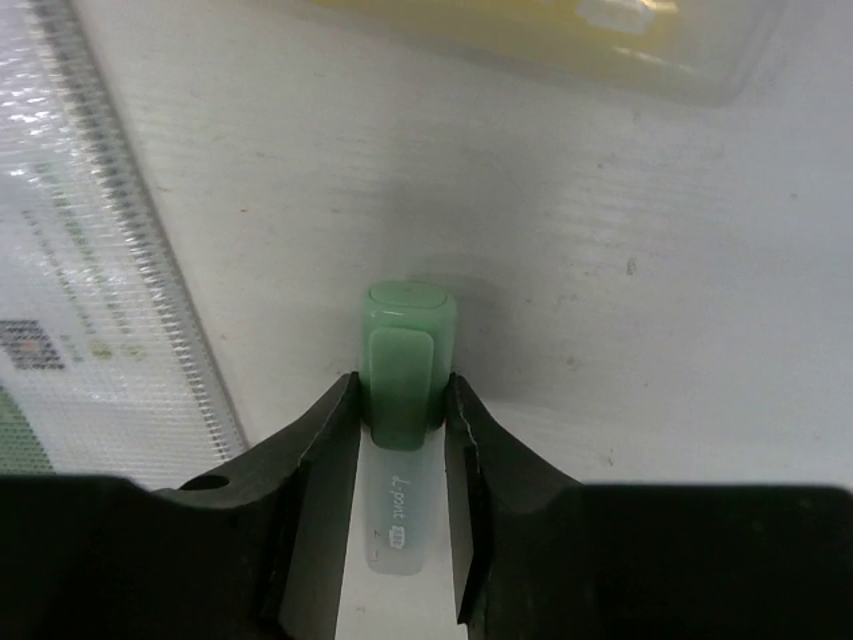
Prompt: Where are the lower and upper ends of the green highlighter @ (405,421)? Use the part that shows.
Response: (396,573) and (412,282)

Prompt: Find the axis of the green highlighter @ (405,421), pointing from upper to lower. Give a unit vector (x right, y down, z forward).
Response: [-0.06, 0.84, 0.55]

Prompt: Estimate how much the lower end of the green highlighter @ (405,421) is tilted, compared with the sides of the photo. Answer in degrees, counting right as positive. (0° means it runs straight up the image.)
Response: -3

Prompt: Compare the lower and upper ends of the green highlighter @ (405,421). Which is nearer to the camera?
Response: The upper end

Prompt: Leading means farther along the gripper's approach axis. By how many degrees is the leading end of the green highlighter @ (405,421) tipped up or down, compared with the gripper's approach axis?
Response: 73° up

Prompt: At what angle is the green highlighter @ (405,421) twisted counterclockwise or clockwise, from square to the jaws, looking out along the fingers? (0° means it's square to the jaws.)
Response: 3° clockwise

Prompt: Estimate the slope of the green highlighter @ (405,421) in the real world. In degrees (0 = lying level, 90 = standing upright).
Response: 1°

